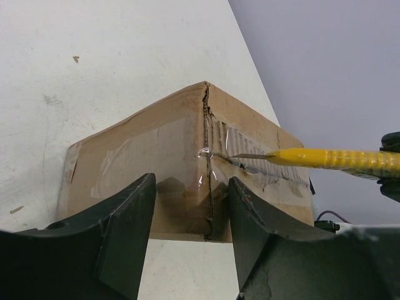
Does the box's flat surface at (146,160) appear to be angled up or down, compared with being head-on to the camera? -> up
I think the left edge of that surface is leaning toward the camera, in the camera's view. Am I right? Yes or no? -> no
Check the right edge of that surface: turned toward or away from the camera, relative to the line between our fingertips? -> toward
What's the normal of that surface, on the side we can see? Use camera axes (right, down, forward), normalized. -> x=-0.68, y=-0.22, z=-0.69
